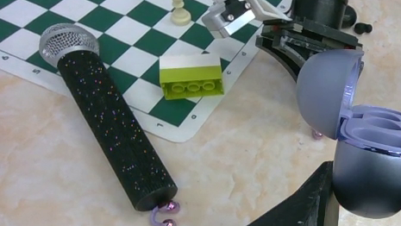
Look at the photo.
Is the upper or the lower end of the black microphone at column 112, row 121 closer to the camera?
Lower

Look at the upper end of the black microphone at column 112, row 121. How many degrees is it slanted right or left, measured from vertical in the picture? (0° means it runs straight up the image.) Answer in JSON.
{"direction": "left", "degrees": 29}

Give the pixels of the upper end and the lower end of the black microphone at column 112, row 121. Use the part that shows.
column 58, row 24 and column 159, row 206

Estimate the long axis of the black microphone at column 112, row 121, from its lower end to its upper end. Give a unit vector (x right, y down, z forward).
(-0.43, -0.74, 0.52)

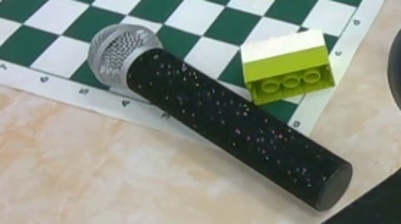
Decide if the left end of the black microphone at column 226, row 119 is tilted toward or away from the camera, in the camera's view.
Away

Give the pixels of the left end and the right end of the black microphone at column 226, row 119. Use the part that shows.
column 91, row 39 and column 345, row 190

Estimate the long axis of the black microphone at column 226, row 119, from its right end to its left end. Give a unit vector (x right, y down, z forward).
(-0.68, -0.46, 0.57)

